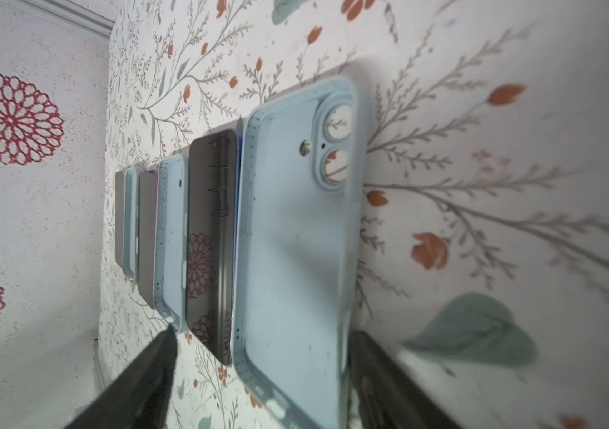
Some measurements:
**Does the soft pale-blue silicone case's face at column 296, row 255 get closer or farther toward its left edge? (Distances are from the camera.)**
Farther

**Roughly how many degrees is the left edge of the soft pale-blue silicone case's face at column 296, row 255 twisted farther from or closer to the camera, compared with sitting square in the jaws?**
48° farther from the camera

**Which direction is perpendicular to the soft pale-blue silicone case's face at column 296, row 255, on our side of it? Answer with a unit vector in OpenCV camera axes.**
[-0.62, -0.01, -0.78]

